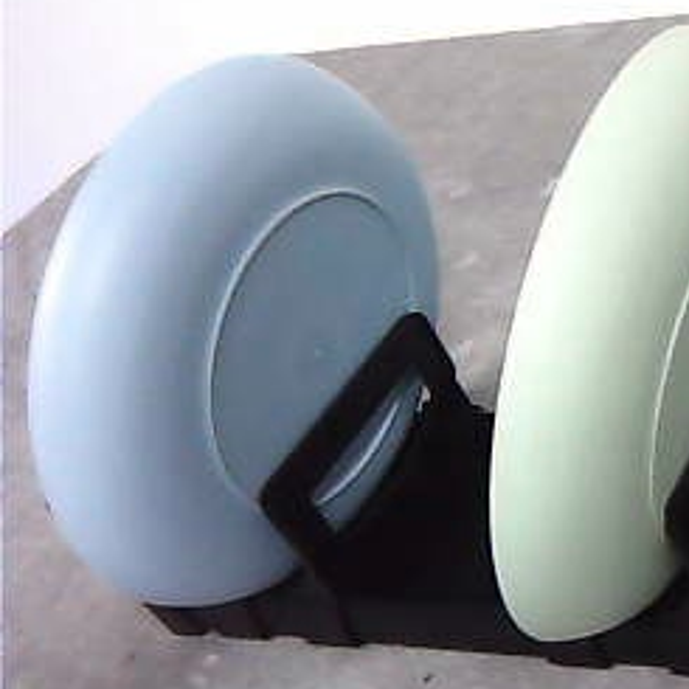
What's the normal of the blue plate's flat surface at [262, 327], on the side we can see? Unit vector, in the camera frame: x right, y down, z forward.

[0.81, 0.23, -0.54]

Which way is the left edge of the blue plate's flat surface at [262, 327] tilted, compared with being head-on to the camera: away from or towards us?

Towards us

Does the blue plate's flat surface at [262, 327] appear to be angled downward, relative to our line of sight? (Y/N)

Y

